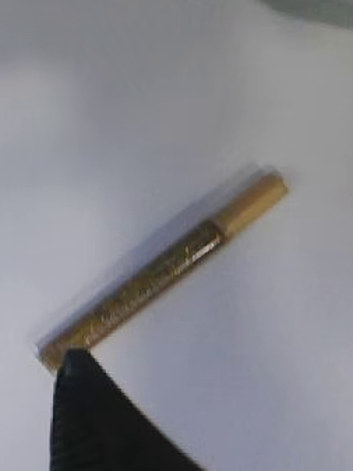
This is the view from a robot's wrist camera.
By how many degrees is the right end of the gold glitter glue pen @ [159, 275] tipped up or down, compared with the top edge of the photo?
38 deg up.
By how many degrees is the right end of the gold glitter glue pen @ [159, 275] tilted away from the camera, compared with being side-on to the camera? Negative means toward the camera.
1
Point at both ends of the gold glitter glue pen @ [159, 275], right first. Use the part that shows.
[283, 180] and [44, 364]
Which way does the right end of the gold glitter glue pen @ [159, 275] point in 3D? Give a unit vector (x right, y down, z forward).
(0.78, -0.63, 0.07)
